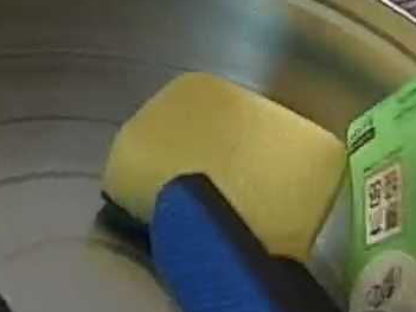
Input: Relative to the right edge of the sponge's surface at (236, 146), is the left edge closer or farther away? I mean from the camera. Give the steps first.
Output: Normal (right, down, forward): x=0.21, y=-0.65, z=-0.73
Result: Closer
